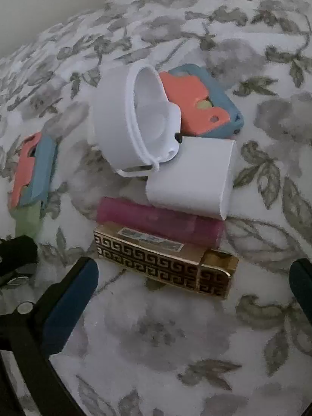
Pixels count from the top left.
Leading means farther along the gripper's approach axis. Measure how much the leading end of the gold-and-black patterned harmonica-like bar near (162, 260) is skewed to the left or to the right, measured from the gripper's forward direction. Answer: left by 70°
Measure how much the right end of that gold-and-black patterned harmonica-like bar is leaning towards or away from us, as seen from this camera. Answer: towards by 23°
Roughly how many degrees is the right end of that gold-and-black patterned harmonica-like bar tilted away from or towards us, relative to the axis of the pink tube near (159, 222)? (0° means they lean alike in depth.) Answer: 0°
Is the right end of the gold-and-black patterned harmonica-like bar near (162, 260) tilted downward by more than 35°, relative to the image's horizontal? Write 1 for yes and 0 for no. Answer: 0
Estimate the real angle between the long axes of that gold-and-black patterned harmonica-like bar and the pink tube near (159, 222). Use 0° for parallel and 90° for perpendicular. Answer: 0°
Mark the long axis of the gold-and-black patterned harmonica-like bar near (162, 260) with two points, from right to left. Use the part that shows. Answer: (233, 280) and (92, 235)
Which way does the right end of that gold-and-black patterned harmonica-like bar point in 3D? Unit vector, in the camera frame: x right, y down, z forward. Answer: x=0.88, y=0.21, z=-0.43
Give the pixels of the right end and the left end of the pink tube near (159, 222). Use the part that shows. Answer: (221, 238) and (98, 205)
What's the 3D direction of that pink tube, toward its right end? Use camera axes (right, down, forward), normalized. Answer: x=0.88, y=0.22, z=-0.42
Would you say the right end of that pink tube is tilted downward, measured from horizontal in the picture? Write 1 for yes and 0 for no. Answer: 1
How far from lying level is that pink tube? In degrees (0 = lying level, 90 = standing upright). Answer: 0°
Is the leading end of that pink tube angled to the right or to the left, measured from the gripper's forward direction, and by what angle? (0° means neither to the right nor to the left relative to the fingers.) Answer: left by 70°
